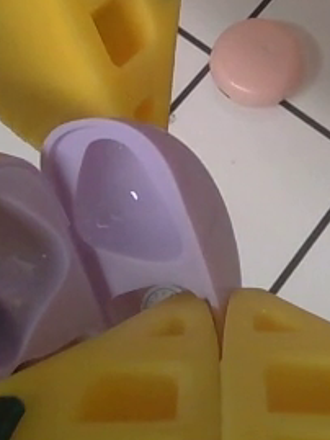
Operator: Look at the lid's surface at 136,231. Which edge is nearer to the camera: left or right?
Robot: Right
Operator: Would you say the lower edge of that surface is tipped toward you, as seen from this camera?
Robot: No
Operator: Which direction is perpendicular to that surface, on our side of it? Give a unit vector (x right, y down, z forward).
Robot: x=-0.43, y=0.47, z=-0.77
